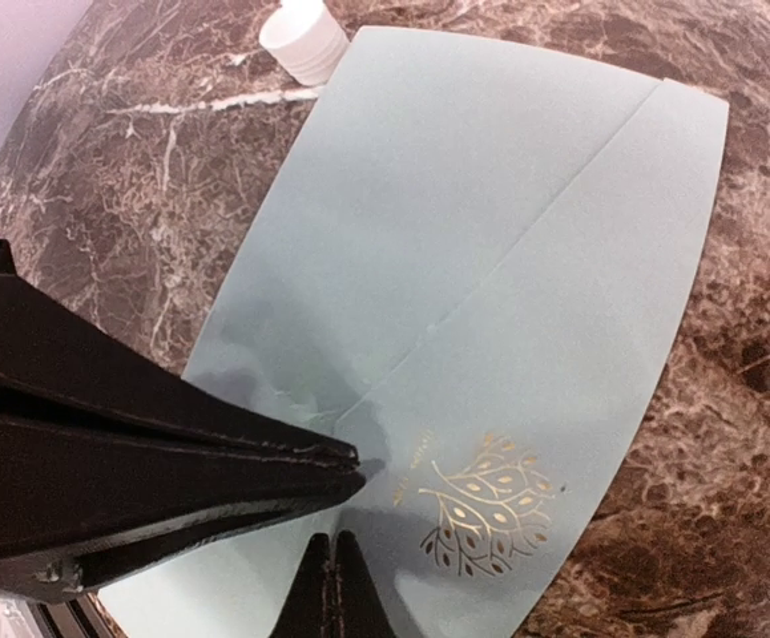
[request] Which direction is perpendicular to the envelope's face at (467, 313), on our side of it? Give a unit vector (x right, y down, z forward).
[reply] [-0.40, -0.24, -0.89]
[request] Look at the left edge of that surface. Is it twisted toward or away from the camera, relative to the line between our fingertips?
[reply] Away.
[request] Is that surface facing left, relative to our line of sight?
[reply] Yes.
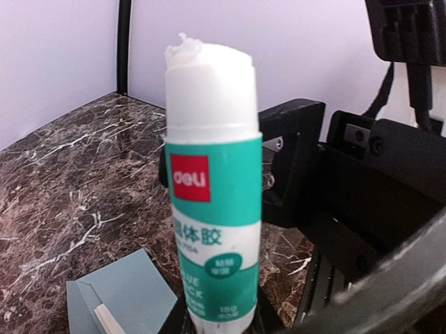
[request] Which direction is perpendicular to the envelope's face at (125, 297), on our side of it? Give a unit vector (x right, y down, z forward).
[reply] [0.19, -0.75, -0.64]
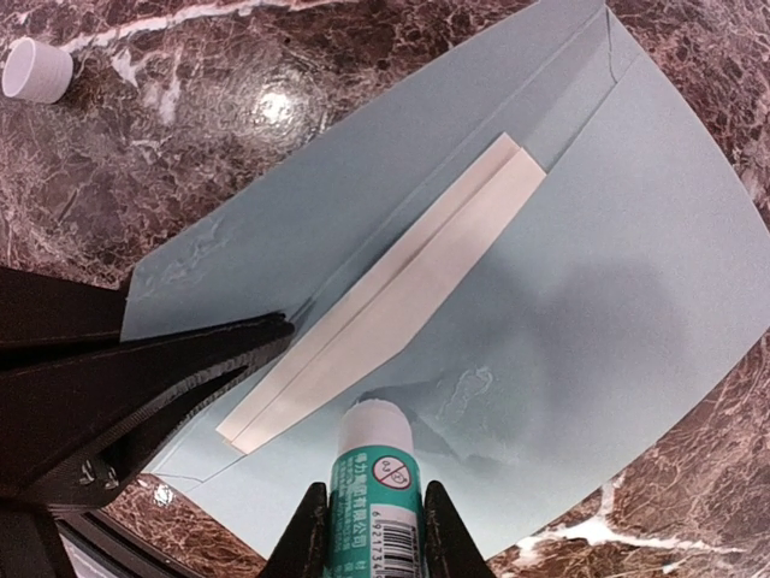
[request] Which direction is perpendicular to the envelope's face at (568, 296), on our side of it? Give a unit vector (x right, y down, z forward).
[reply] [-0.11, 0.18, -0.98]
